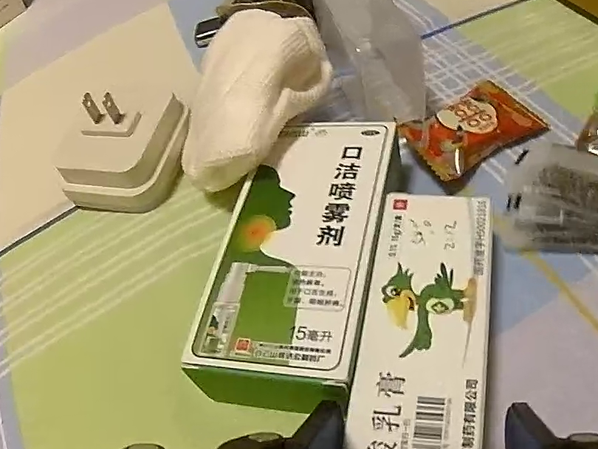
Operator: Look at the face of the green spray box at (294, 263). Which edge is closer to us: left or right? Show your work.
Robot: Normal (right, down, forward): (-0.23, -0.63, -0.74)
Result: Right.
